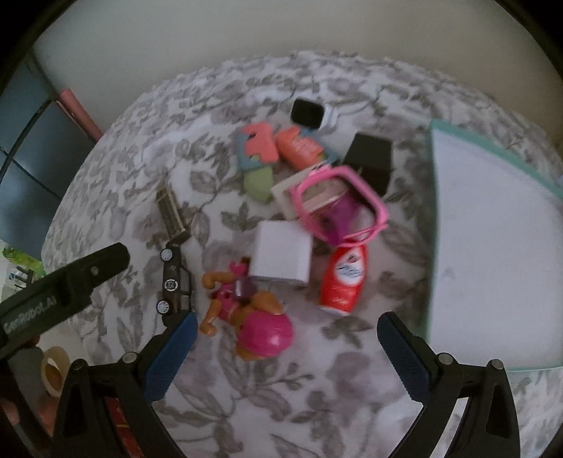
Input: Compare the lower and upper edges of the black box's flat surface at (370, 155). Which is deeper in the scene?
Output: The upper edge.
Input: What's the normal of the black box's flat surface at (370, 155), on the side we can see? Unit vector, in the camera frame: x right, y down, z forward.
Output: [-0.18, -0.50, -0.84]
